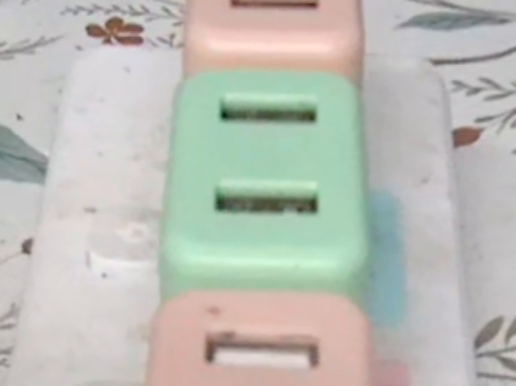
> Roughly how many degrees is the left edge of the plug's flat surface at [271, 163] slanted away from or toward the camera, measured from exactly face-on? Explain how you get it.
Normal (right, down, forward): (0.01, -0.81, -0.59)
Result: 2° toward
